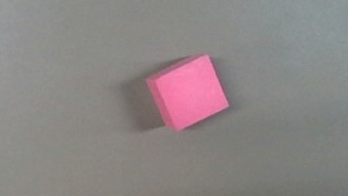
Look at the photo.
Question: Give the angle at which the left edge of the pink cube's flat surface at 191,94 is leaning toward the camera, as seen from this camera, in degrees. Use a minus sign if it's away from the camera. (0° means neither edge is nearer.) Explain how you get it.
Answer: Normal (right, down, forward): x=0.18, y=0.05, z=-0.98
Result: 12

